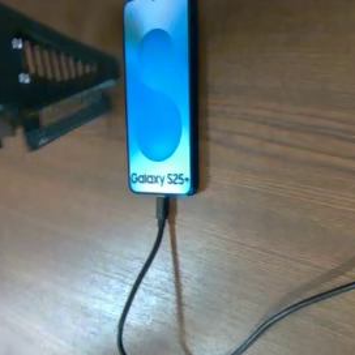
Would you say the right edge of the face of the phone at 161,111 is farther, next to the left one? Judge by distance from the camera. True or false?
false

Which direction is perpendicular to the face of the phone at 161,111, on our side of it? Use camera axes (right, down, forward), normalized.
x=-0.69, y=0.01, z=-0.72

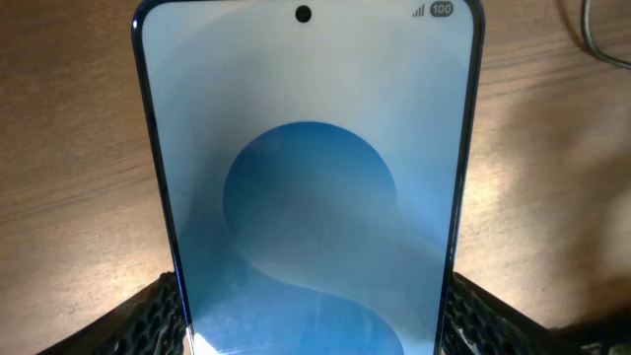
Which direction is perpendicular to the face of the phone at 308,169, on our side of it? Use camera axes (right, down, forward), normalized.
x=0.02, y=0.30, z=-0.95

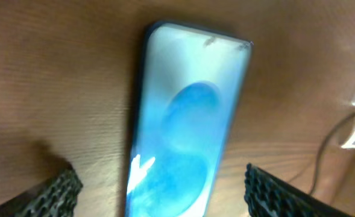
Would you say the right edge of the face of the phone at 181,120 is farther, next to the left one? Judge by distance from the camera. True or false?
true

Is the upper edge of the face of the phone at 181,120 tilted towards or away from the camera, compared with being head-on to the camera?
towards

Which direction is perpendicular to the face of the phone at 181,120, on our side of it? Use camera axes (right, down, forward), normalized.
x=0.59, y=0.33, z=-0.74

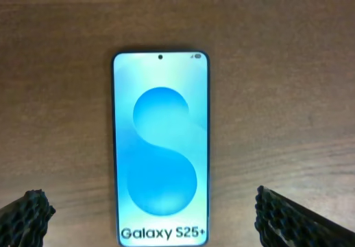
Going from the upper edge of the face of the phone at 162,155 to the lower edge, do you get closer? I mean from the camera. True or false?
false

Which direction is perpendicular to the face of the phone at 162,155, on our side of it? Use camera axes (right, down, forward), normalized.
x=0.11, y=0.08, z=-0.99

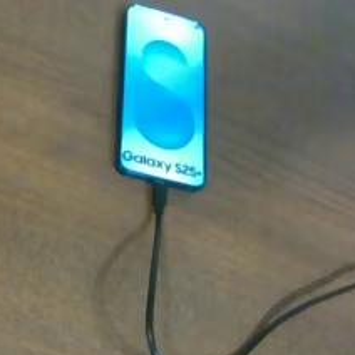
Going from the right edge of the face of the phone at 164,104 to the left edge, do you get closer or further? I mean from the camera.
closer

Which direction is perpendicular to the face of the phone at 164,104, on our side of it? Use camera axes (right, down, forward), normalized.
x=0.55, y=-0.42, z=-0.72

